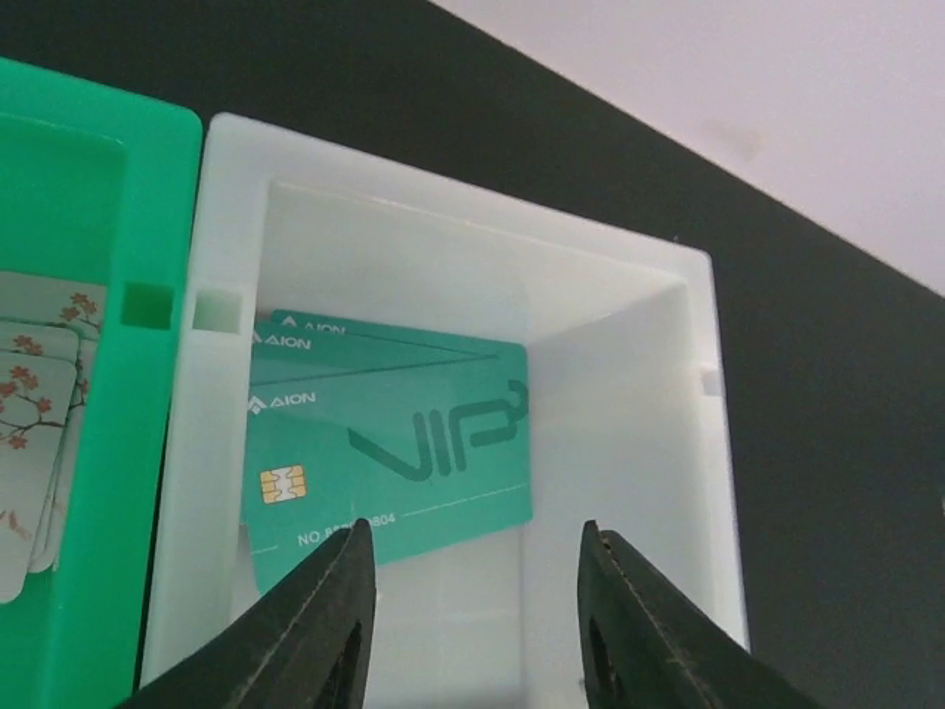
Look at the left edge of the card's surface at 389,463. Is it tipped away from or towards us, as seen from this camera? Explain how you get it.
Normal (right, down, forward): x=0.47, y=-0.21, z=-0.86
Result: towards us
